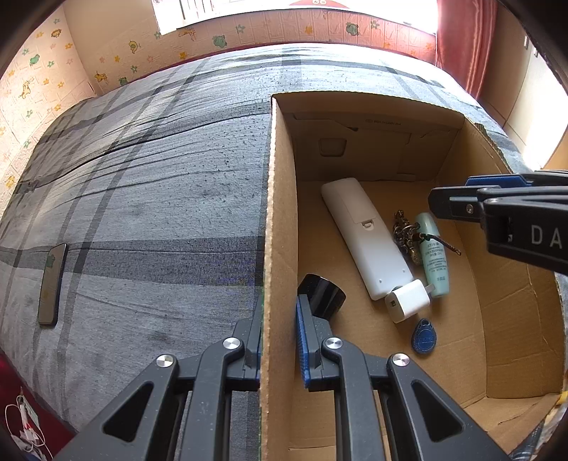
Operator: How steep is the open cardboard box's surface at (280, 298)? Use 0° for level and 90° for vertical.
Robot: 77 degrees
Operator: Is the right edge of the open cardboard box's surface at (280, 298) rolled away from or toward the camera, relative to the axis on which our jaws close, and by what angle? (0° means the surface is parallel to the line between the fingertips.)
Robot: away from the camera by 70 degrees
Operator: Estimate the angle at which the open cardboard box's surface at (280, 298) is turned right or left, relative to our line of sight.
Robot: right by 72 degrees
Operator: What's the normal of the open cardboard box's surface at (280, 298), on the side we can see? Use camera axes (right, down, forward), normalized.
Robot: x=0.95, y=-0.15, z=-0.27
